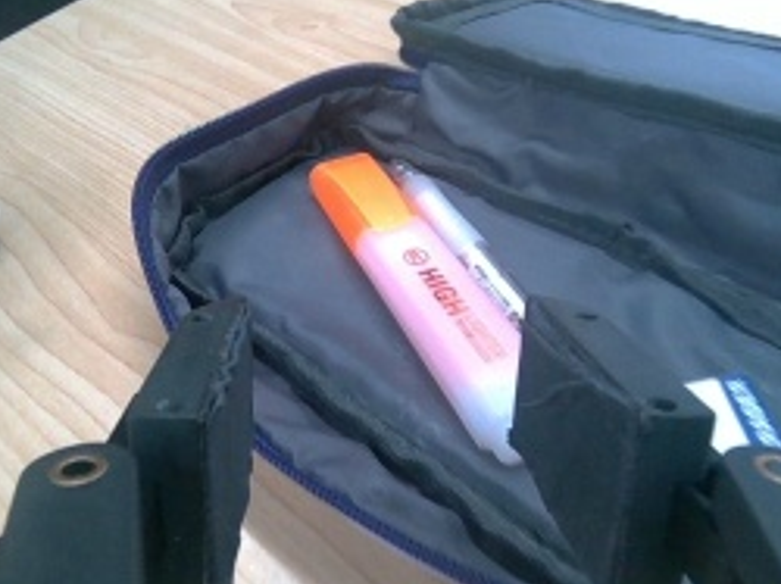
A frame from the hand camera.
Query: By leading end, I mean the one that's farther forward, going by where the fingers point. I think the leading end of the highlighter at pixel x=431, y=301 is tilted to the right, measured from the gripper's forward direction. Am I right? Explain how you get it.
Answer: Ends: upper x=333, y=153; lower x=532, y=454
Axis, lower to upper (right, down, forward): [-0.41, -0.67, 0.63]
Fingers: [-0.09, -0.27, 0.96]
Result: No
